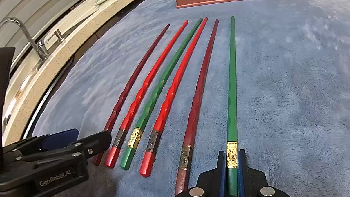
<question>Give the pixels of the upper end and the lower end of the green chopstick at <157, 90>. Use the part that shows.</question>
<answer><202, 18> and <123, 168></answer>
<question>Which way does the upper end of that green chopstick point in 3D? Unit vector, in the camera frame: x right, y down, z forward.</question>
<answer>(0.35, -0.78, 0.52)</answer>
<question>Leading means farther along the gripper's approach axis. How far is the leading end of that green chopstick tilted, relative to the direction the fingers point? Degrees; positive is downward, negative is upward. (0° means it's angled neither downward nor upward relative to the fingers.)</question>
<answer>-42</answer>
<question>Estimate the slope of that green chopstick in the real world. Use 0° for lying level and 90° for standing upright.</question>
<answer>0°</answer>
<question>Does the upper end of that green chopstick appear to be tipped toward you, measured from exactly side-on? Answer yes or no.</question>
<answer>no</answer>
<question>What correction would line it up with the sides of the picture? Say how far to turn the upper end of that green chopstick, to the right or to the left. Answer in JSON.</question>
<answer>{"turn": "left", "degrees": 28}</answer>
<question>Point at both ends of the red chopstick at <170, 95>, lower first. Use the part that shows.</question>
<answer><143, 176> and <207, 17></answer>
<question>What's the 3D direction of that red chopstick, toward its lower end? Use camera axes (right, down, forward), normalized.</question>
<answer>(-0.29, 0.77, -0.56)</answer>
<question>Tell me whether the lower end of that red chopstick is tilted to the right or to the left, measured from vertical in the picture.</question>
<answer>left</answer>
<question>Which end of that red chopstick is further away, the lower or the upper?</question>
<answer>the upper end</answer>
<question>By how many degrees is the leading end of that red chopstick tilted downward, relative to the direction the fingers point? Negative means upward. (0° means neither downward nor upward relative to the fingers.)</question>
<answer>-41</answer>
